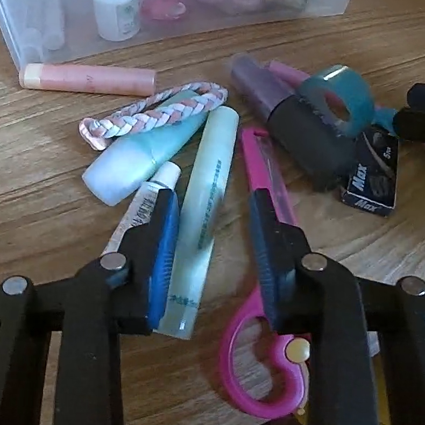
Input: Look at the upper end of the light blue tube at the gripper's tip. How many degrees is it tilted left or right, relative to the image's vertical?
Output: Right by 12°.
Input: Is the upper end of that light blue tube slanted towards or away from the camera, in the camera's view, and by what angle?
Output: Away by 23°.
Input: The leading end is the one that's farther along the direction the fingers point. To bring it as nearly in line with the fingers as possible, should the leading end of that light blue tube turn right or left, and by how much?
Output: Turn it left by 12°.
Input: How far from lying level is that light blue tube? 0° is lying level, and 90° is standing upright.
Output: 0°.
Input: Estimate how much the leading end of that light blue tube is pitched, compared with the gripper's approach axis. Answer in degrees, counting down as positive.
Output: -35
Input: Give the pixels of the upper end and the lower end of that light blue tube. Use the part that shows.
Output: (224,106) and (175,337)
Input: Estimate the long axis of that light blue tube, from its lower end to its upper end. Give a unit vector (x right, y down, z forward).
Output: (0.17, -0.91, 0.38)
